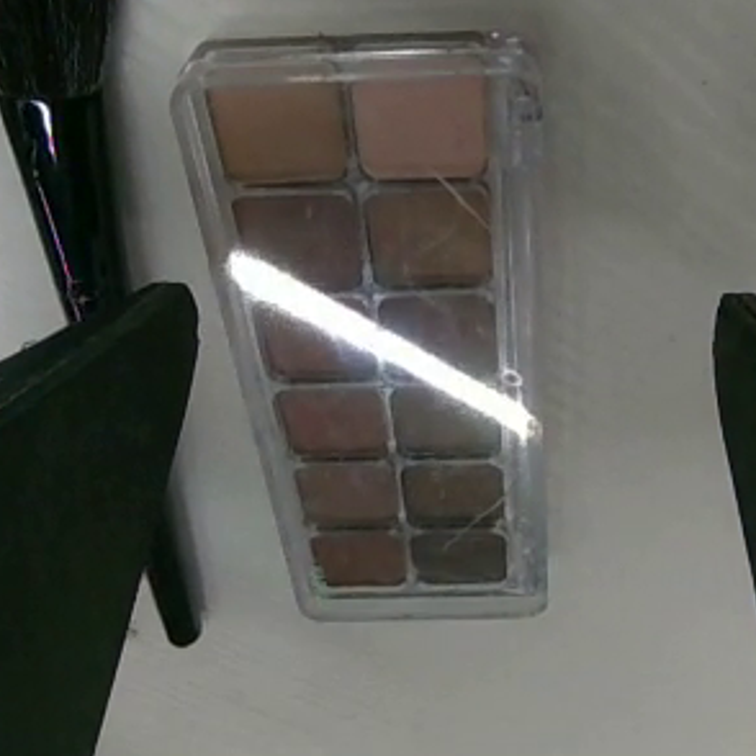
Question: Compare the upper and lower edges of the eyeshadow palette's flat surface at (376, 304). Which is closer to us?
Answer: The upper edge.

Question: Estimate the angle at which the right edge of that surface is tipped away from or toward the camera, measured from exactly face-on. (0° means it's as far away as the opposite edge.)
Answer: Toward the camera by 5 degrees.

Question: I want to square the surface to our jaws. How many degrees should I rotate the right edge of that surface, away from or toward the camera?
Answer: Turn it toward the camera by 1 degree.

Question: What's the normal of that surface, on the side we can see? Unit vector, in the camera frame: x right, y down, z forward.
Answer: (-0.07, 0.70, -0.71)

